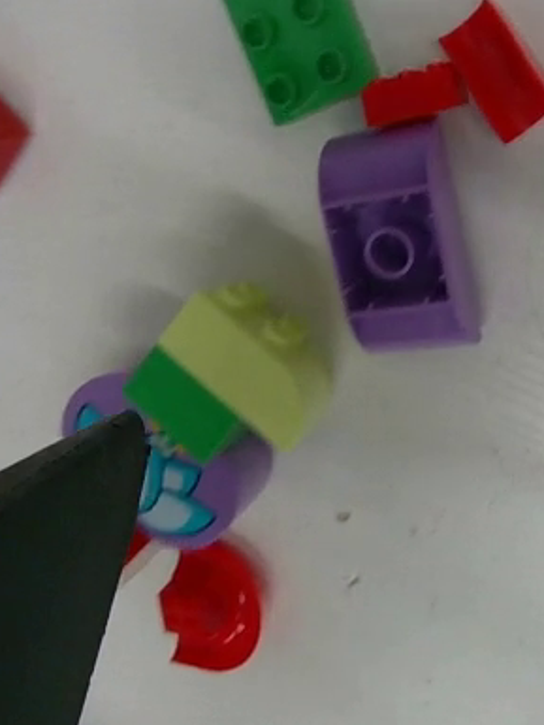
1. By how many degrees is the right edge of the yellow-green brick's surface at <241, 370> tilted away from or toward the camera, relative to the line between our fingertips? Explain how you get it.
Normal (right, down, forward): x=-0.28, y=0.14, z=-0.95
Line between the fingertips: x=0.99, y=-0.01, z=-0.15
Result: toward the camera by 8 deg
